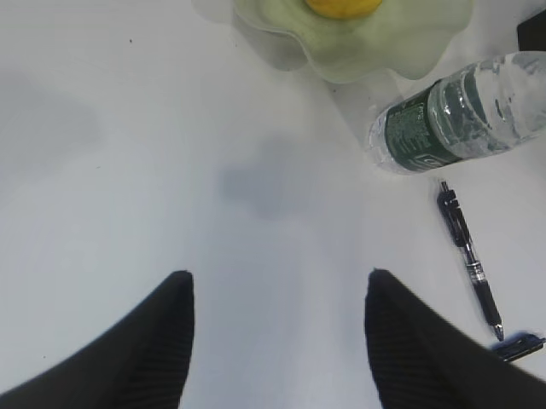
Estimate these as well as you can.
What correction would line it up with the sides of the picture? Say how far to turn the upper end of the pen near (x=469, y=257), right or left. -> Turn it 21 degrees right
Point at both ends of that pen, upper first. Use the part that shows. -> (x=441, y=181) and (x=501, y=340)
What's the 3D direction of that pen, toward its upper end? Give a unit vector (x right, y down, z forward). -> x=-0.36, y=-0.93, z=-0.05
